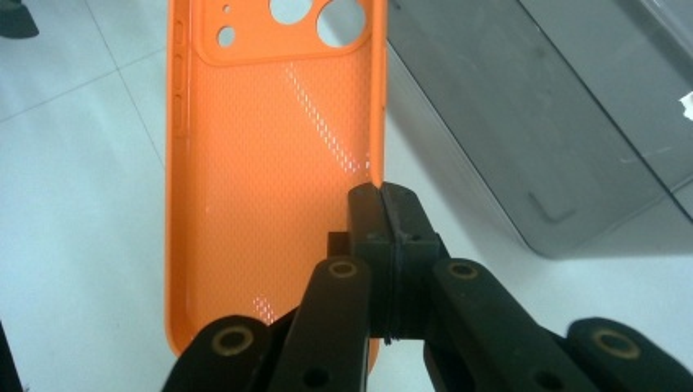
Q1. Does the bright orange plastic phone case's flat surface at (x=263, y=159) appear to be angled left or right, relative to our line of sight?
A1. left

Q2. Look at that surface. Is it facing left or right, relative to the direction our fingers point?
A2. left

